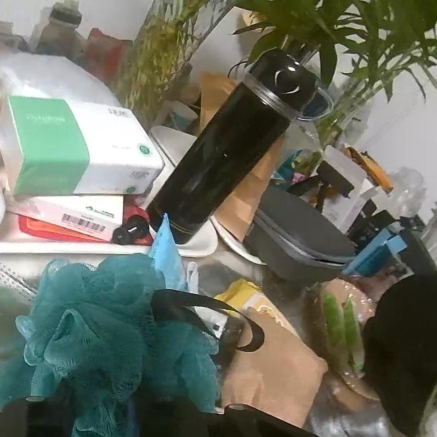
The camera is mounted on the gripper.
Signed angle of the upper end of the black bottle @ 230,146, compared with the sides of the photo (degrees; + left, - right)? -37
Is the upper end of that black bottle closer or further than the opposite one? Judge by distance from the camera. closer
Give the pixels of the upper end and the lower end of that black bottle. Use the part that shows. 295,59 and 162,234
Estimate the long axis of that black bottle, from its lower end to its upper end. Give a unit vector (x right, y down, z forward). (0.60, -0.68, -0.42)
